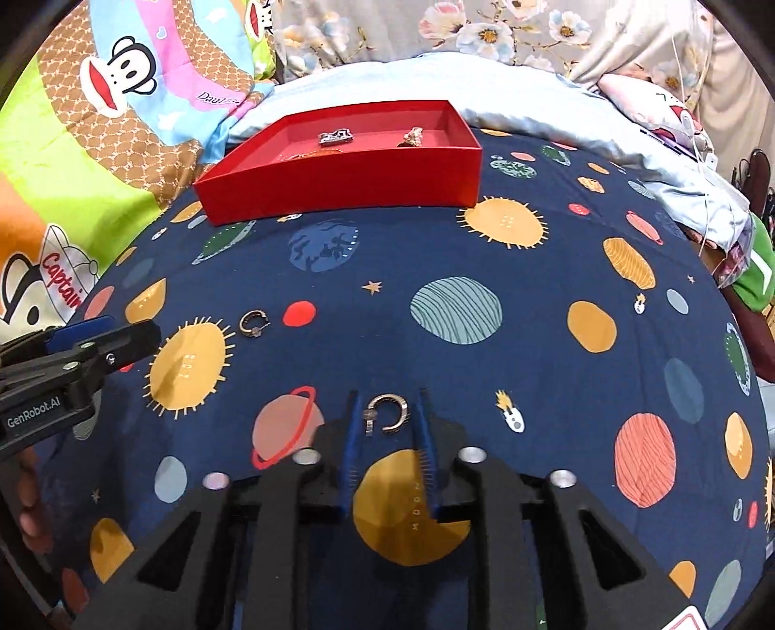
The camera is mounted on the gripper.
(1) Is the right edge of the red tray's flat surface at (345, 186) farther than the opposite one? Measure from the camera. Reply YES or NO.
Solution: NO
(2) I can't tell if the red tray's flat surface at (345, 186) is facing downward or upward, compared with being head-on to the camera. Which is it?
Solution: downward
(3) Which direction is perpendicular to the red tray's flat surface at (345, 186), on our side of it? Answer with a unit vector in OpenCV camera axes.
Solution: [-0.07, 0.79, -0.61]
